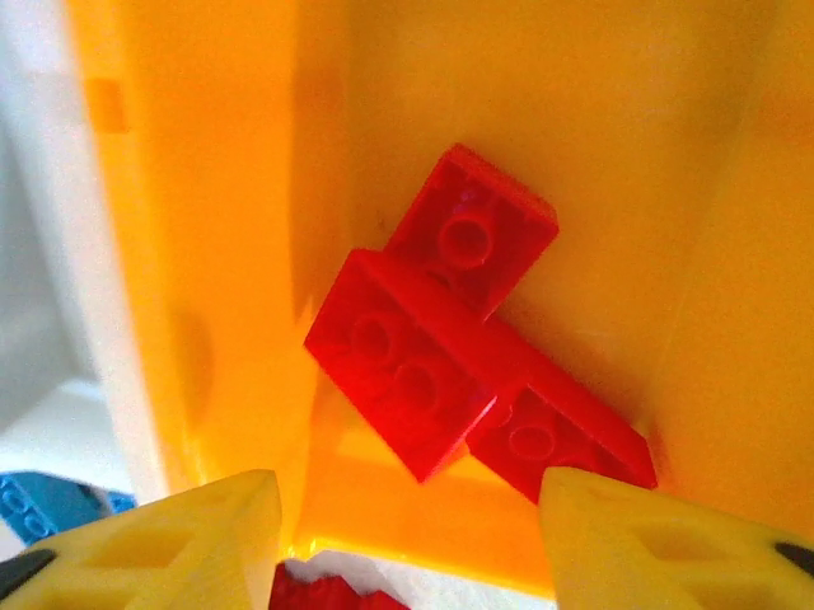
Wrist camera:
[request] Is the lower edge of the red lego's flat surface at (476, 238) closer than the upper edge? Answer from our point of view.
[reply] no
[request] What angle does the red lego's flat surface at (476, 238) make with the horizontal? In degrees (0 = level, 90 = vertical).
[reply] 10 deg
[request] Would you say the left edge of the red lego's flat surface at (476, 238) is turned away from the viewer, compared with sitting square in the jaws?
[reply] yes
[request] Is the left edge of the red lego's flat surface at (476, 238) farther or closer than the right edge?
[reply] farther
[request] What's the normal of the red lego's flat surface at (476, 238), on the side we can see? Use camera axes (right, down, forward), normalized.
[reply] x=-0.37, y=0.32, z=-0.87
